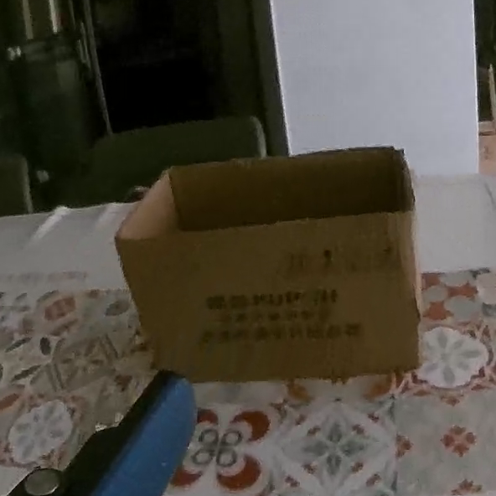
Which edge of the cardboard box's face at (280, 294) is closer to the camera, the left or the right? Right
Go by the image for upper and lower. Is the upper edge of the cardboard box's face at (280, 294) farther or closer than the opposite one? Closer
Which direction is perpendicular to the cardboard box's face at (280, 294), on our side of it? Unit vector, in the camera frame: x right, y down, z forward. x=-0.19, y=0.51, z=-0.84
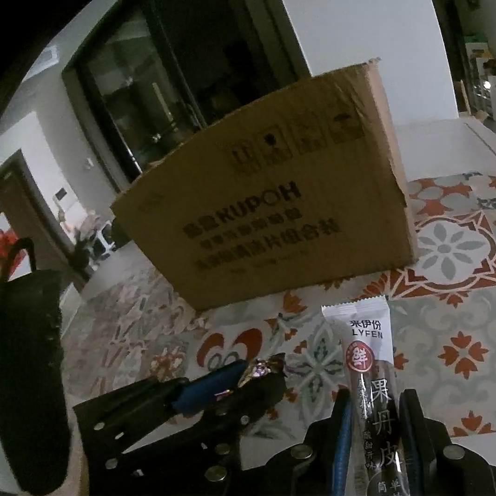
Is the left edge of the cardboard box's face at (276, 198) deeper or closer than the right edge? Deeper
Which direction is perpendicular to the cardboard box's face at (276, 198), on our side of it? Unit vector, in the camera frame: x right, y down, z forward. x=-0.30, y=0.65, z=-0.70
